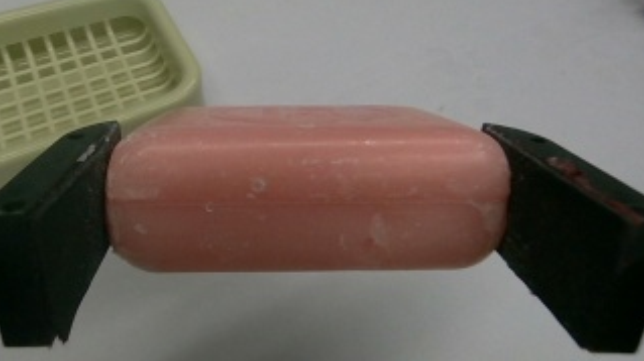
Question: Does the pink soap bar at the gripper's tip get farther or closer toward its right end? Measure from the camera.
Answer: farther

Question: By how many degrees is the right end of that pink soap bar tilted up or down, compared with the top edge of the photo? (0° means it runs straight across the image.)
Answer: down by 2°

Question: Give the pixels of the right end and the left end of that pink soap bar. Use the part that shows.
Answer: column 511, row 214 and column 106, row 197

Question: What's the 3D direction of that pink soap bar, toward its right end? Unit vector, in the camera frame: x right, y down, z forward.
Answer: x=0.98, y=0.04, z=0.18

